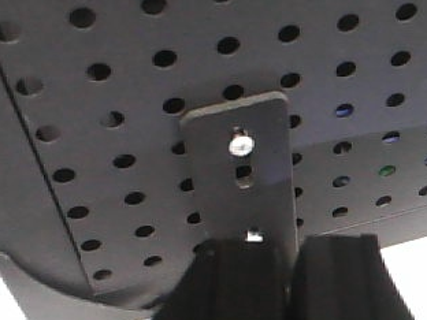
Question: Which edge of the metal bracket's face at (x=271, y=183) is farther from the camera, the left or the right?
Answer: Right

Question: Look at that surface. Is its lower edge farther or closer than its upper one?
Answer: Farther

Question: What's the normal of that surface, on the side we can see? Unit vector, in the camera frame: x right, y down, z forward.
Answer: [0.19, 0.71, -0.68]

